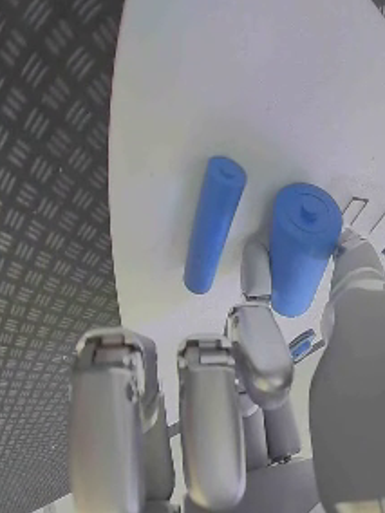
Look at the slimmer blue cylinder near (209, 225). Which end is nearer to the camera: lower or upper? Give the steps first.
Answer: Ends: upper (229, 158); lower (193, 292)
Axis, lower to upper (right, down, forward): [0.18, -0.70, -0.69]
Result: Upper.
